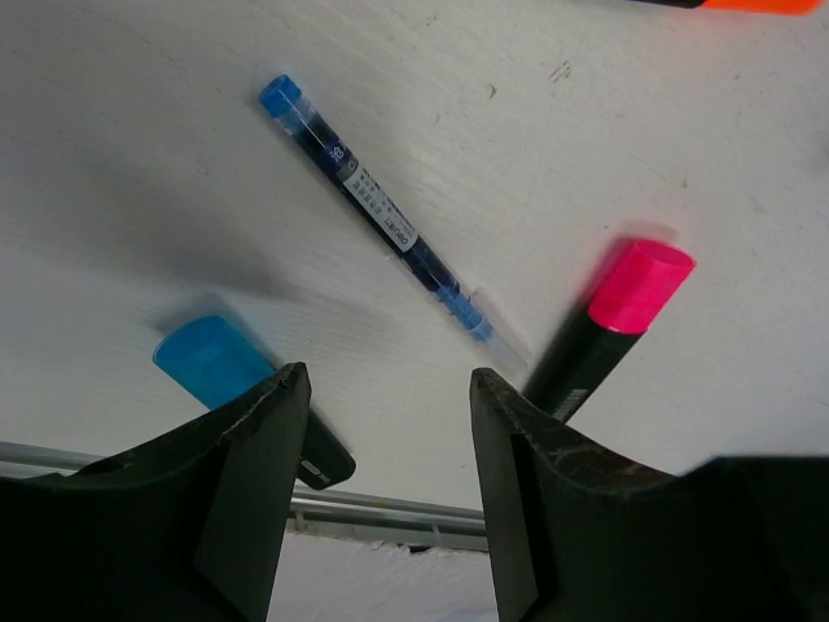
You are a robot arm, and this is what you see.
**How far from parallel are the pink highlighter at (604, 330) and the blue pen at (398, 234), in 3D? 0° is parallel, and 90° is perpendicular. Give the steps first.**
Ends: upper (669, 243); lower (543, 411)
Axis, lower to upper (right, down, forward): x=0.30, y=-0.73, z=-0.61
Other ends: upper (268, 86); lower (518, 371)
Other axis, lower to upper: x=-0.53, y=-0.53, z=-0.66
Result: 51 degrees

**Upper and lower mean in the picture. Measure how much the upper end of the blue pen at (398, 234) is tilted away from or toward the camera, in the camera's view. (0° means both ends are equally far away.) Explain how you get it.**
Ends: upper (268, 86); lower (518, 371)
Axis, lower to upper (right, down, forward): x=-0.53, y=-0.53, z=-0.66
Result: 39 degrees toward the camera

